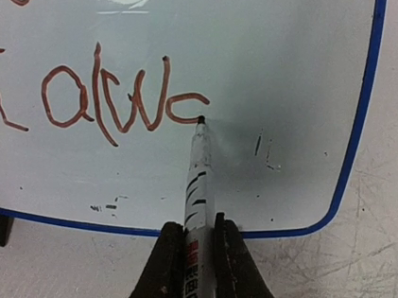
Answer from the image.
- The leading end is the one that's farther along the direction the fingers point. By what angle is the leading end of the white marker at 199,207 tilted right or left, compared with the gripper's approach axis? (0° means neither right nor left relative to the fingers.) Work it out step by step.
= Ends: upper 201,116; lower 198,297
Axis, lower to upper (right, down, forward): x=0.01, y=-0.55, z=0.83
Fingers: x=-0.01, y=-0.64, z=0.77
Result: Right by 1°.
